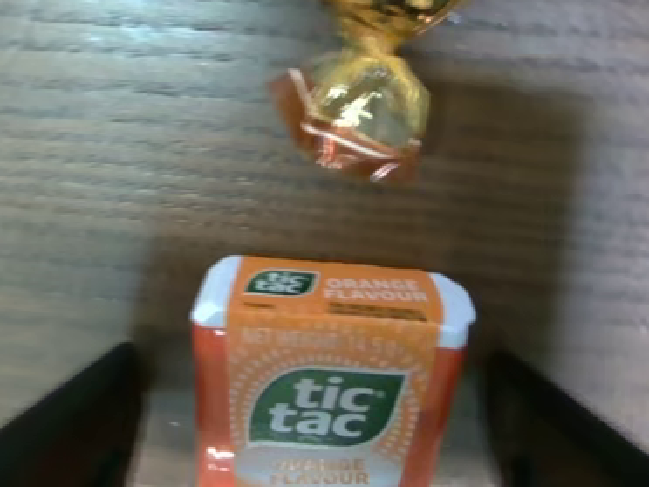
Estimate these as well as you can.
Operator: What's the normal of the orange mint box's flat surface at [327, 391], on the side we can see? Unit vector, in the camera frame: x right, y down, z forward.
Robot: x=0.01, y=0.46, z=-0.89
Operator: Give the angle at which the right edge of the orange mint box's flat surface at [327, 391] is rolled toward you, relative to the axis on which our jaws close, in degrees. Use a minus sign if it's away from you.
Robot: -2
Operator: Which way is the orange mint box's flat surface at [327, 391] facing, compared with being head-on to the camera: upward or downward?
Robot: Down.
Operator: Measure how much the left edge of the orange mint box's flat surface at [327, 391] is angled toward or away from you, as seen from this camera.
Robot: Toward by 1°.
